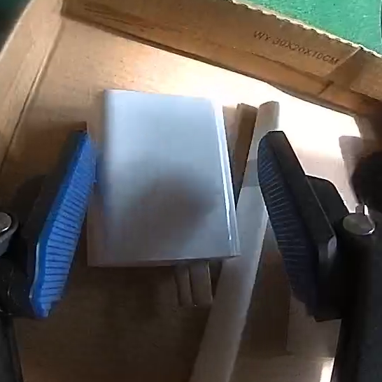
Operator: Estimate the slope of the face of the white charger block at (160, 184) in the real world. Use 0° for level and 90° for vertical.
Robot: 1°
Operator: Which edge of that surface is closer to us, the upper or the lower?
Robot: lower
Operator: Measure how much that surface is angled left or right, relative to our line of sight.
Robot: right by 16°
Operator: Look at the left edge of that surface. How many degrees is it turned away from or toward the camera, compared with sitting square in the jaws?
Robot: toward by 17°
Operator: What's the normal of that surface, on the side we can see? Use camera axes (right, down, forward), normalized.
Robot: (0.33, -0.23, -0.92)
